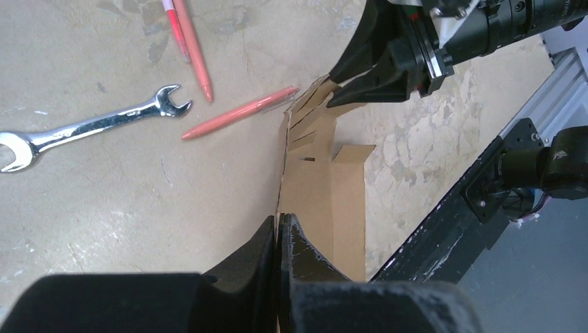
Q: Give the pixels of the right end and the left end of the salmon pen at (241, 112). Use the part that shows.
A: (299, 87) and (182, 138)
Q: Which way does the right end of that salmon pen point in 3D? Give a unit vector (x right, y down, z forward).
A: [0.83, -0.45, 0.34]
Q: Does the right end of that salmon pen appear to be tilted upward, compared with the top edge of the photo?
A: yes
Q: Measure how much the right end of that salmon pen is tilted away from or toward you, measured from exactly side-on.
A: 16° away
